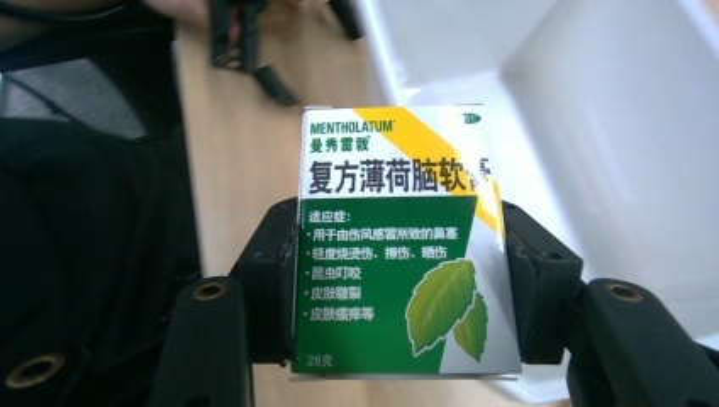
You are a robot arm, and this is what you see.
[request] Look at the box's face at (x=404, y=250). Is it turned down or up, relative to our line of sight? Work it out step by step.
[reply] Normal (right, down, forward): (-0.05, -0.28, -0.96)
Result: Up
